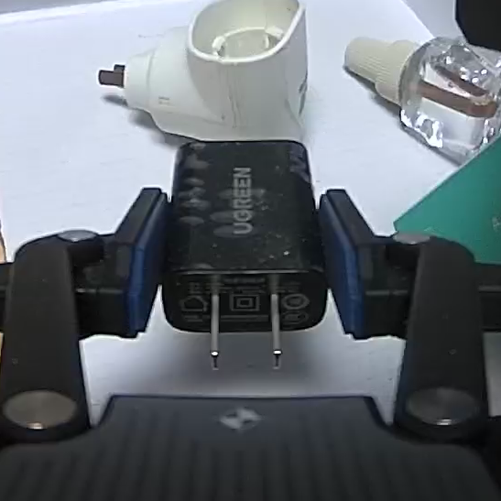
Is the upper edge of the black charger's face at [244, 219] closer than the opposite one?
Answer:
no
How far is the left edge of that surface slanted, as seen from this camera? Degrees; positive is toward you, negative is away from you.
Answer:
-2
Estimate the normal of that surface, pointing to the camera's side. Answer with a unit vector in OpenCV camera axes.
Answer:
x=-0.02, y=-0.73, z=-0.69
